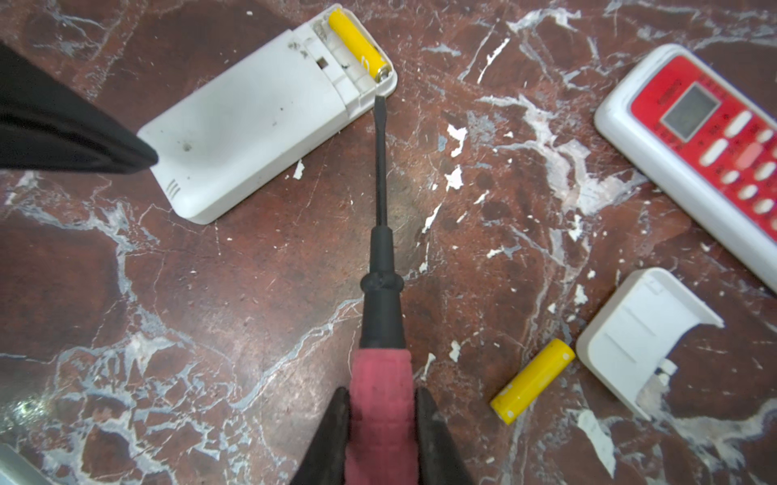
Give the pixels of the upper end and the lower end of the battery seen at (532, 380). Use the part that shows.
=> (566, 344) and (499, 416)
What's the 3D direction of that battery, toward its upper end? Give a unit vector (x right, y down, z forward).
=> (0.75, -0.65, 0.13)
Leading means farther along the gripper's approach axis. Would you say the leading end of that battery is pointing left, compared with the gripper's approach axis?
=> no
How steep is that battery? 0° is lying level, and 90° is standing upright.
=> 0 degrees
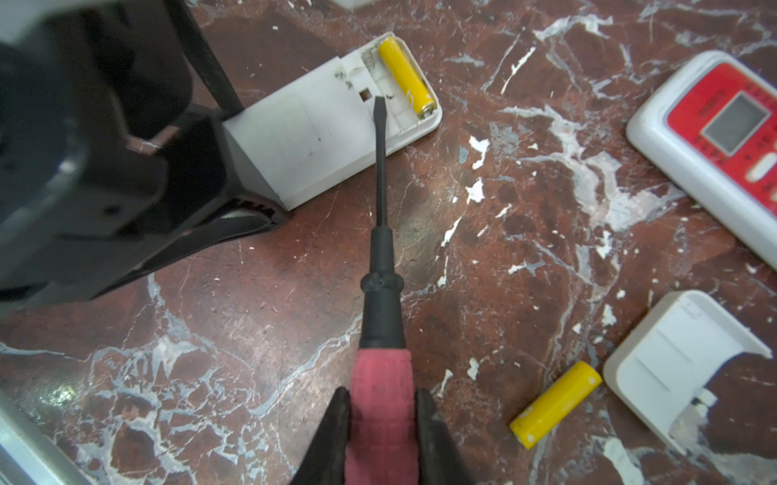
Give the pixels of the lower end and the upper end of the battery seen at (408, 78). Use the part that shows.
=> (430, 113) and (384, 40)
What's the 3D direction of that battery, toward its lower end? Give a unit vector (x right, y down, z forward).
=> (0.49, 0.85, -0.19)
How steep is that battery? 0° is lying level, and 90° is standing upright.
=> 2 degrees
